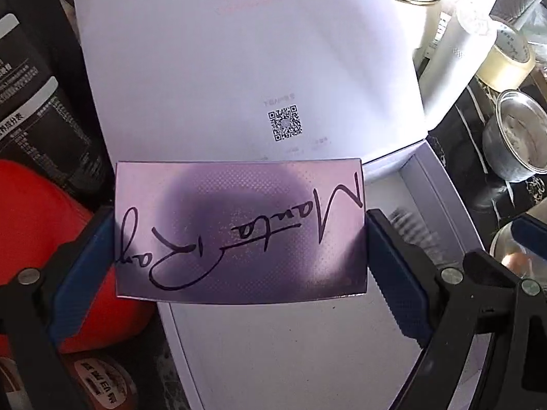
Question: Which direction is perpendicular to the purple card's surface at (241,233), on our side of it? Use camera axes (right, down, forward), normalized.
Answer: x=0.12, y=-0.02, z=-0.99

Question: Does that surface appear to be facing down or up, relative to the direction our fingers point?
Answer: up

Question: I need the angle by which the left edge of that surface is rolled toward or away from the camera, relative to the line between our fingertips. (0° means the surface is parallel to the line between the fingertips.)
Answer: 0°

